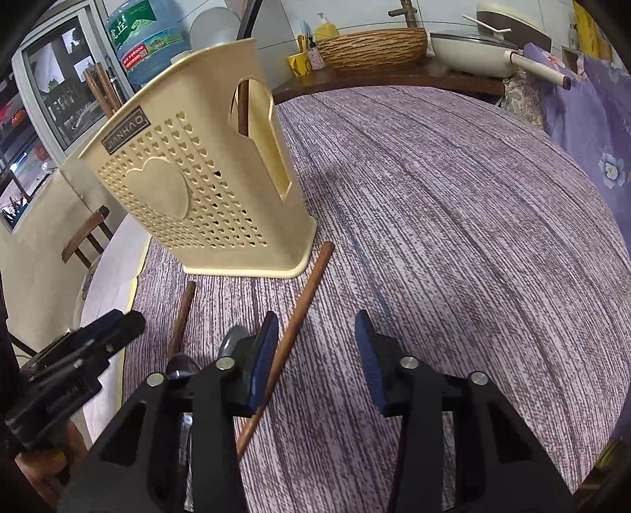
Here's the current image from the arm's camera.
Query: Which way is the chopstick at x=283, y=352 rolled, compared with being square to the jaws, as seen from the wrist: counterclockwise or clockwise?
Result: CW.
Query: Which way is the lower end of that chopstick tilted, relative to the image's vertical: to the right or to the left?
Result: Left.
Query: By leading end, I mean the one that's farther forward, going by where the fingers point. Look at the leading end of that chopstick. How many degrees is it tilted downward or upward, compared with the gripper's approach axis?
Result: Up by 43 deg.
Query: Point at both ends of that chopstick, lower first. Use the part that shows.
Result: x=237, y=460 and x=329, y=240
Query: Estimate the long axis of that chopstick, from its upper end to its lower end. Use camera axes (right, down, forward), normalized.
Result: x=-0.34, y=0.80, z=-0.49
